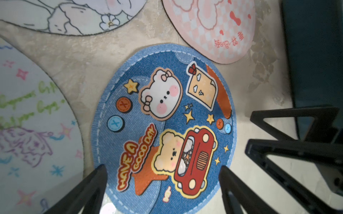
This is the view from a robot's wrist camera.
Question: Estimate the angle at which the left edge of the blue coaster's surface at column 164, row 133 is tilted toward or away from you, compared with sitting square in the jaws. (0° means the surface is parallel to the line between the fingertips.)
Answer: toward me by 25°

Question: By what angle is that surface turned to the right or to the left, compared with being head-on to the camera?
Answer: to the right by 24°

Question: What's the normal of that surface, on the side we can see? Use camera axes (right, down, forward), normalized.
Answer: x=0.46, y=-0.01, z=-0.89

